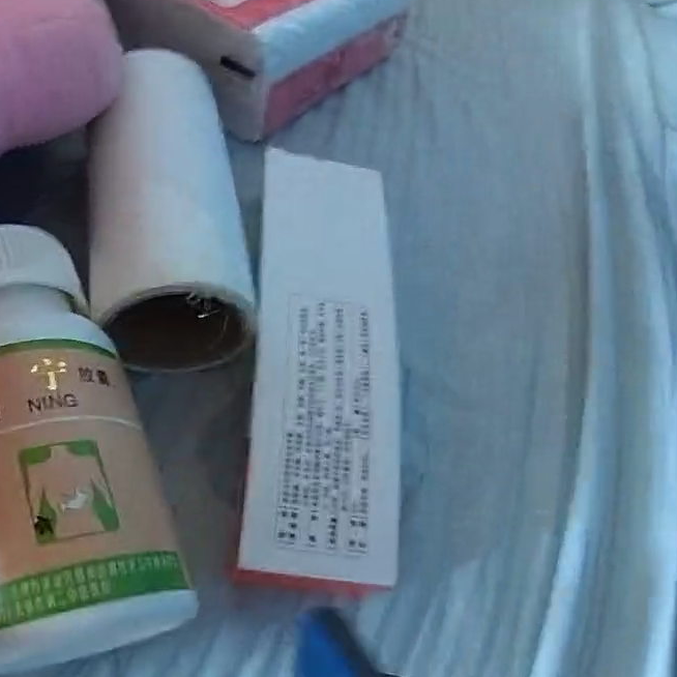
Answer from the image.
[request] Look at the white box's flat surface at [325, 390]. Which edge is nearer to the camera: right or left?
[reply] the left edge
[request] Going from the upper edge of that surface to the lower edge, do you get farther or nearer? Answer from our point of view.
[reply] nearer
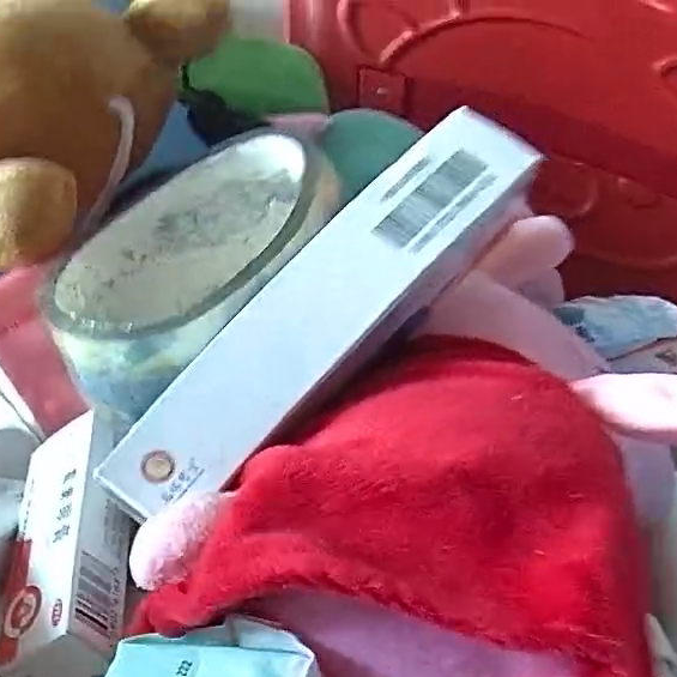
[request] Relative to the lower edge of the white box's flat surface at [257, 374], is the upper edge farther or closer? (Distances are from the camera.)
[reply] farther
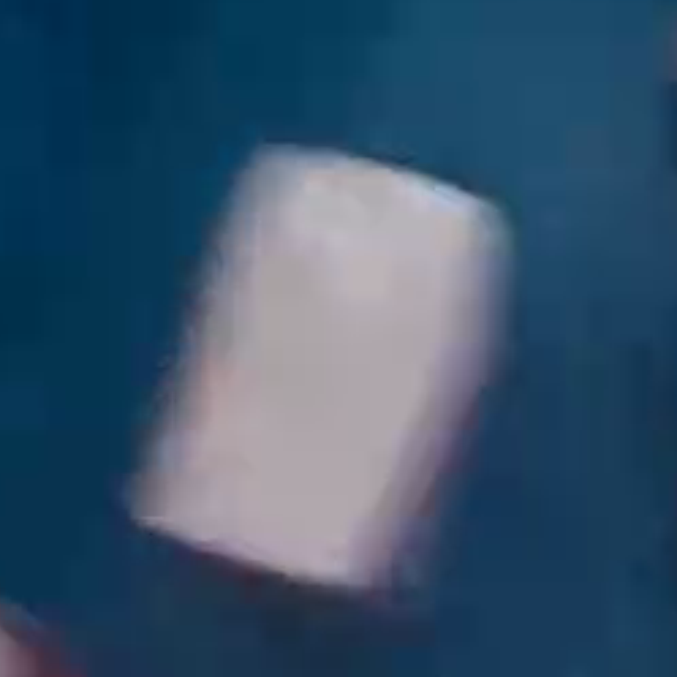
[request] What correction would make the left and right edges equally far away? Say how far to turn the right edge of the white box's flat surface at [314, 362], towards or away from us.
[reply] turn it 11° away from us
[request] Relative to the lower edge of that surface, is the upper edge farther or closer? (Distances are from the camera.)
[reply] farther
